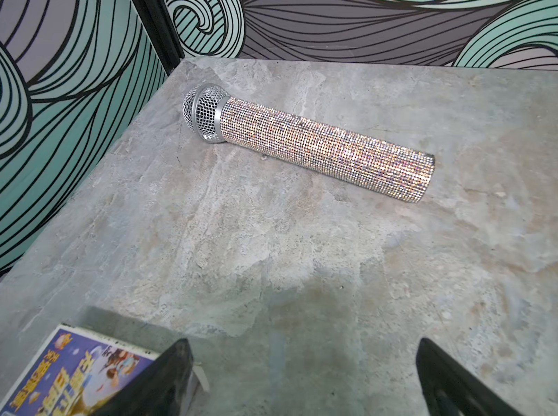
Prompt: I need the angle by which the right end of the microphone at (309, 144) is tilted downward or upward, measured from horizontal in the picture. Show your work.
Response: Ends: right (428, 183); left (182, 104)
Result: Down by 18 deg.

